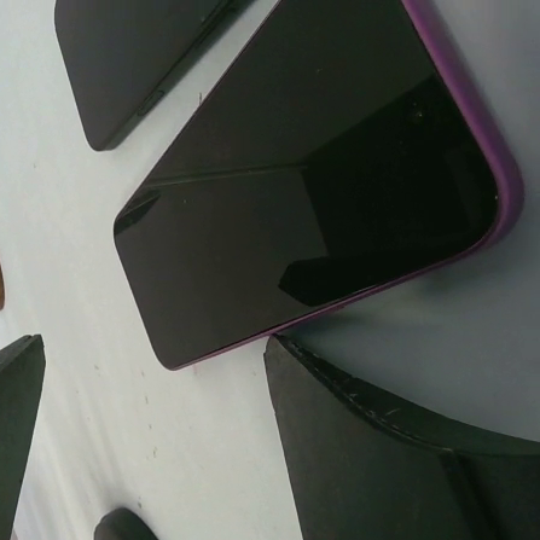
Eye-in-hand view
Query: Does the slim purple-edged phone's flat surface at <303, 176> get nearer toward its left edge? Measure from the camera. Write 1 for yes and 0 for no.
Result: 0
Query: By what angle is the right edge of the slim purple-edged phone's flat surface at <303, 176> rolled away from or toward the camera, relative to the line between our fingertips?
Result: 57 degrees toward
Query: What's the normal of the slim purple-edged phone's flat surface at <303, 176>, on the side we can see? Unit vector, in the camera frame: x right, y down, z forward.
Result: (-0.71, 0.20, -0.68)
